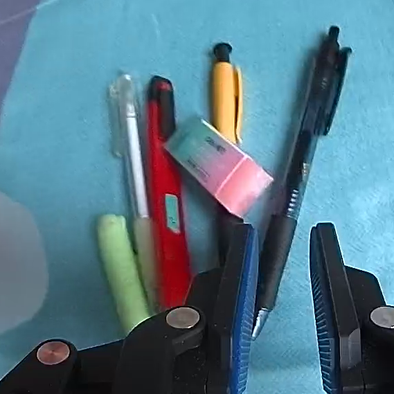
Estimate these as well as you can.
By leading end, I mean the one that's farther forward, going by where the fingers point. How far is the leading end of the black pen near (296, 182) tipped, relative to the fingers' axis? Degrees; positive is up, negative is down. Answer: 48
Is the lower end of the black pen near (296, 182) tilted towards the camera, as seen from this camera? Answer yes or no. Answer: Yes.
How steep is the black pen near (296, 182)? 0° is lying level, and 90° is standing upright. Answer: 1 deg.
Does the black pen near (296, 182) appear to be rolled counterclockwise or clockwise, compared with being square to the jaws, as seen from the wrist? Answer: Clockwise.
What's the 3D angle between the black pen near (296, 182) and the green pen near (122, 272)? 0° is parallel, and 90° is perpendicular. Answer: 40 deg.
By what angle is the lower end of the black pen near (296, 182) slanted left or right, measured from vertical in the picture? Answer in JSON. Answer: {"direction": "left", "degrees": 16}
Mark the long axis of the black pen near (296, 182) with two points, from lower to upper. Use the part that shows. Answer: (250, 337) and (338, 27)
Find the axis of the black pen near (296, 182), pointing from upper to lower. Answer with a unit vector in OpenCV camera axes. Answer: x=-0.34, y=0.91, z=-0.23
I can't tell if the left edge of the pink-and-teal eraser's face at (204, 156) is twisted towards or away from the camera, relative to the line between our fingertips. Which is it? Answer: Away.
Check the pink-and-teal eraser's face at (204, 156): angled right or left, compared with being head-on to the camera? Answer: Left.
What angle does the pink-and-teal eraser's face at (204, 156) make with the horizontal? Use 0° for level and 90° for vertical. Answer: 16 deg.
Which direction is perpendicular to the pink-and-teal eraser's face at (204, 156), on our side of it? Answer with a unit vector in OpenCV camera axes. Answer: x=-0.61, y=-0.30, z=-0.74
